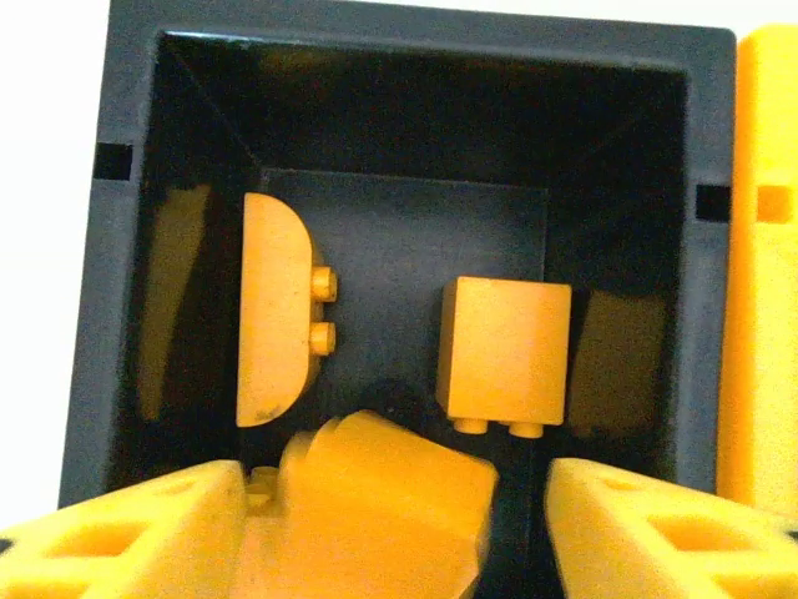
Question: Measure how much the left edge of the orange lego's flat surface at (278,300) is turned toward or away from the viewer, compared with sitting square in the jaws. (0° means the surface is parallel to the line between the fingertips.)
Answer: 6 degrees toward the viewer

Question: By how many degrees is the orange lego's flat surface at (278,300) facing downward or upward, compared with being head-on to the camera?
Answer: 2 degrees upward

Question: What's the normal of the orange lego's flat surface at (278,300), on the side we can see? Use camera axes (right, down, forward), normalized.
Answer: (0.12, -0.04, -0.99)

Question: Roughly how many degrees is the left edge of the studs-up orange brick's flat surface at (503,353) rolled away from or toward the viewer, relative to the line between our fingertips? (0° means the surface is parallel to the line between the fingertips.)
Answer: 1 degree toward the viewer

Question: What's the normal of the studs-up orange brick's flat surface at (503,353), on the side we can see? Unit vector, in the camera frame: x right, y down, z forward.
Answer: (0.03, -0.04, -1.00)

